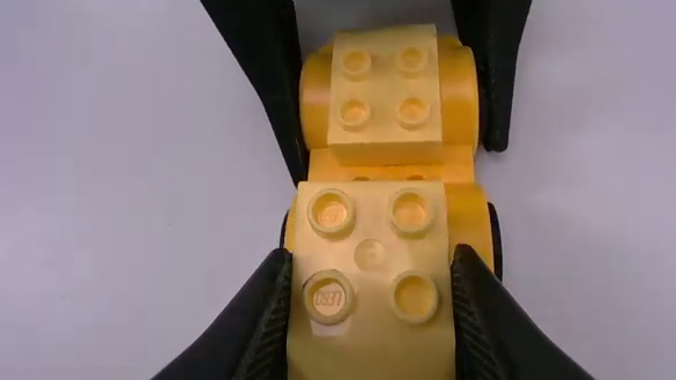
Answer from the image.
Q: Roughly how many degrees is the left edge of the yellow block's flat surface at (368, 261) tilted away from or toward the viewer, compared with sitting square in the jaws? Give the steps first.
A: Normal (right, down, forward): [-0.12, -0.32, -0.94]
Line between the fingertips: [1.00, 0.00, -0.08]
Result: 2° away.
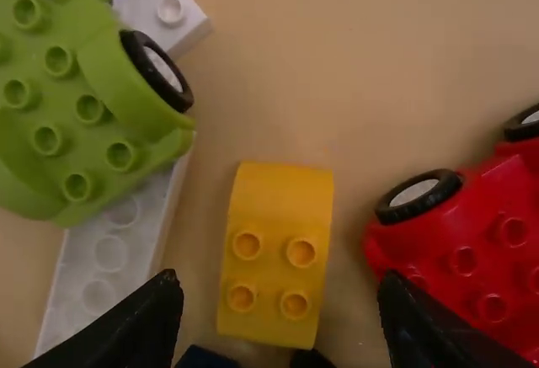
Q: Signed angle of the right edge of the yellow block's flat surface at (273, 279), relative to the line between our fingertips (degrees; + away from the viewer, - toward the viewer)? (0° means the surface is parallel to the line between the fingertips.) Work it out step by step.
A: Normal (right, down, forward): [-0.12, 0.08, -0.99]
Line between the fingertips: [1.00, -0.01, -0.03]
Result: -6
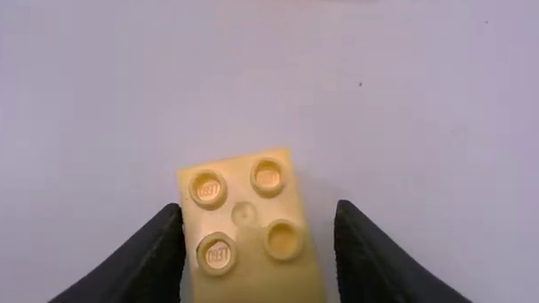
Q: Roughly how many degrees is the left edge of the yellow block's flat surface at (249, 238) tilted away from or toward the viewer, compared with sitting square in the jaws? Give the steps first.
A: Normal (right, down, forward): [0.08, -0.28, -0.96]
Line between the fingertips: [1.00, -0.01, 0.02]
Result: 3° toward.
